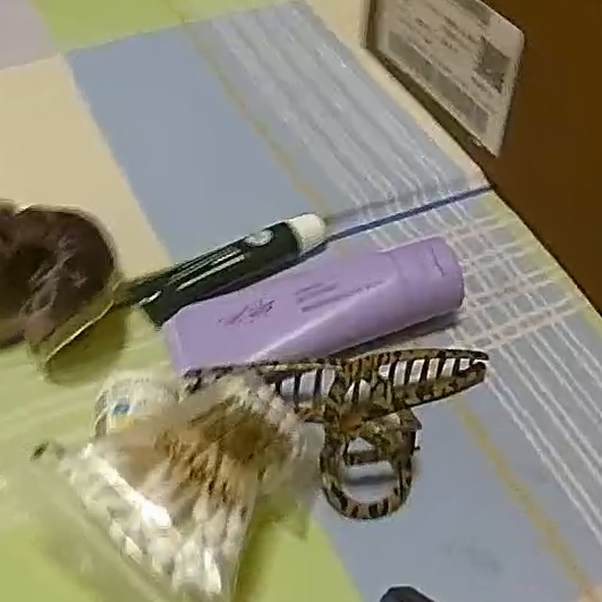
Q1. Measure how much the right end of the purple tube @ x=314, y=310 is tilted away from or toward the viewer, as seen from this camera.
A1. away from the viewer by 6°

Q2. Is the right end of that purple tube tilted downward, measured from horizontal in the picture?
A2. no

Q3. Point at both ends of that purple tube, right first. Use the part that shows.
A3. x=461, y=272 and x=167, y=348

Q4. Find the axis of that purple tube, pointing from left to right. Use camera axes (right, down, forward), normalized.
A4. [0.96, -0.25, 0.08]

